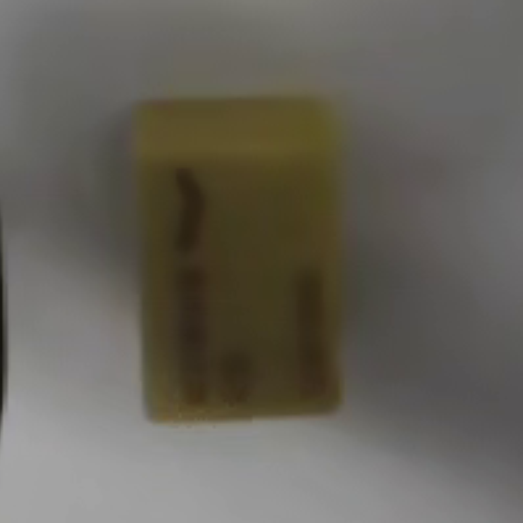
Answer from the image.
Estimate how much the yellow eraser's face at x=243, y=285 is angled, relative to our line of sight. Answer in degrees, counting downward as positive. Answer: 27
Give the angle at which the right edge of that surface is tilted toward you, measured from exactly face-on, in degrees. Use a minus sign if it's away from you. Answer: -2
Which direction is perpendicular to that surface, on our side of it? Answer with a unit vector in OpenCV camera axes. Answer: (0.05, 0.44, -0.89)
